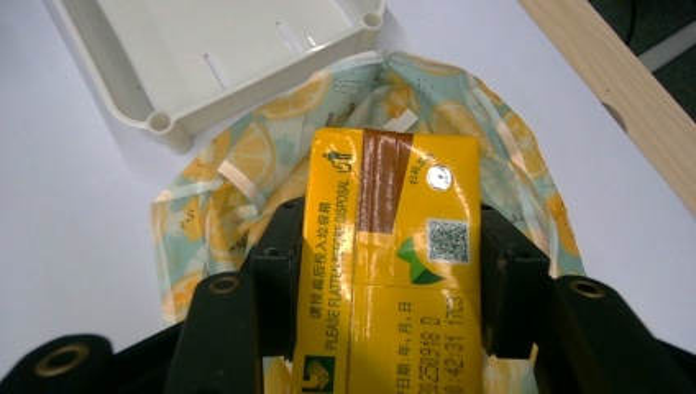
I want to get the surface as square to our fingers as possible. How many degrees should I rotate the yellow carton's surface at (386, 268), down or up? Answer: turn it down by 32°
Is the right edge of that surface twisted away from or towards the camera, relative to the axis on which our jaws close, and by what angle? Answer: away from the camera by 1°
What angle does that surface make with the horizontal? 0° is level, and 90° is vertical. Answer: 5°
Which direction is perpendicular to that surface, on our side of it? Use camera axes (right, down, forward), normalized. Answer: [0.02, -0.25, -0.97]
